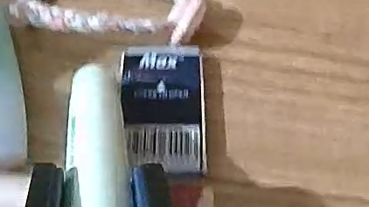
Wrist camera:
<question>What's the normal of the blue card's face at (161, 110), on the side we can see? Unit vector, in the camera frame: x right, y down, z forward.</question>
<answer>(0.05, -0.56, -0.83)</answer>
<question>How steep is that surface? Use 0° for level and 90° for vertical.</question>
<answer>2 deg</answer>
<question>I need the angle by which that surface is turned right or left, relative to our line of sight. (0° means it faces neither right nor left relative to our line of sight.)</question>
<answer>right by 1 deg</answer>
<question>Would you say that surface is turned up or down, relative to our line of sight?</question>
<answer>up</answer>
